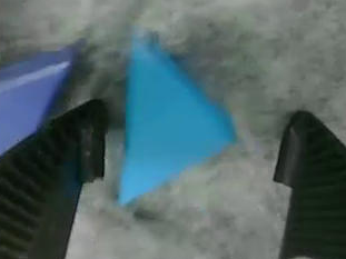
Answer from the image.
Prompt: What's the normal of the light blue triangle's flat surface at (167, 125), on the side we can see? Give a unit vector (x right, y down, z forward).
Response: x=-0.03, y=0.61, z=-0.79

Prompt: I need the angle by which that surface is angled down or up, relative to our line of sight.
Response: Down by 37°.

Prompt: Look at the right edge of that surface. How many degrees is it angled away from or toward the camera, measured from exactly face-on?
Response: Toward by 3°.

